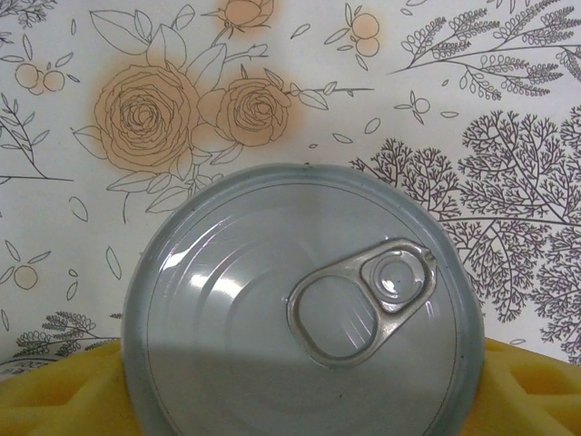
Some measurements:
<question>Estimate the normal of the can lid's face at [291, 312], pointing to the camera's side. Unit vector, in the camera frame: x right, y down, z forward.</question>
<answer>x=-0.04, y=-0.14, z=-0.99</answer>
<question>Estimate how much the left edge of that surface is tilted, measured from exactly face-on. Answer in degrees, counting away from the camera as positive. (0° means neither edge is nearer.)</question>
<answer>2</answer>
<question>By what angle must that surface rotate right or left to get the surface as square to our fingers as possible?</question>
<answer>Turn it right by 2°</answer>
